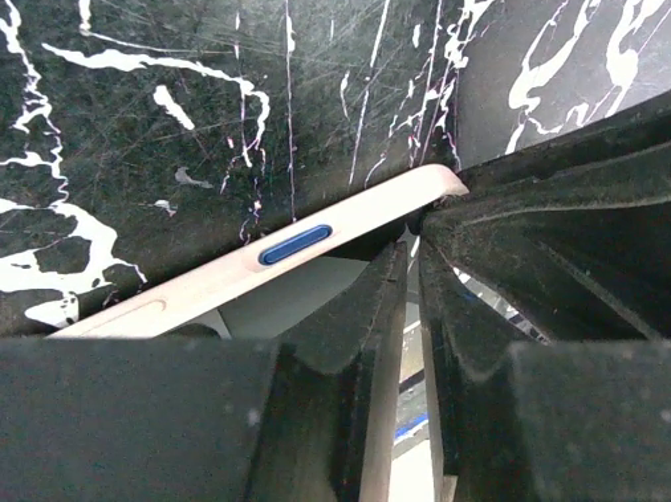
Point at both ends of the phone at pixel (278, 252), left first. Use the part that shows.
(60, 355) and (457, 167)
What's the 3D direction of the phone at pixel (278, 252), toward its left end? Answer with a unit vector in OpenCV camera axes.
[-0.88, 0.43, -0.22]
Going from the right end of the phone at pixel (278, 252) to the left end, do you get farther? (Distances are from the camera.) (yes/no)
No.
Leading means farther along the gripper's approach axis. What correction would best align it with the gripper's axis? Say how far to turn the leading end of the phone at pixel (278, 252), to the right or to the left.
Turn it 56° left.
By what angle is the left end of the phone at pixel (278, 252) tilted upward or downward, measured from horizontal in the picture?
25° down.
